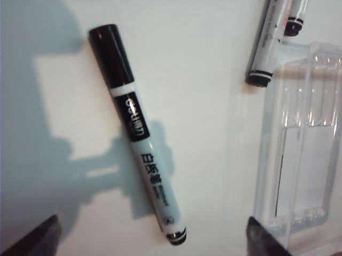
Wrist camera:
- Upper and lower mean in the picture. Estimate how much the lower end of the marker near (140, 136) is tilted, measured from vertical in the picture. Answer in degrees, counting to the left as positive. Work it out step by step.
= Ends: lower (179, 244); upper (99, 27)
Result: -20
